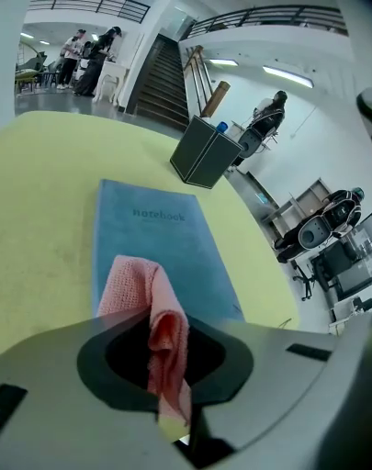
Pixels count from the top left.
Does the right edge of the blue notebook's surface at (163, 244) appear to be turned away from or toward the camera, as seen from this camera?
Away
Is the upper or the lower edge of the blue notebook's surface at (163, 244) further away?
Upper
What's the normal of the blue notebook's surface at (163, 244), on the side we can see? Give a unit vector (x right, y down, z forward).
(0.51, -0.54, -0.67)
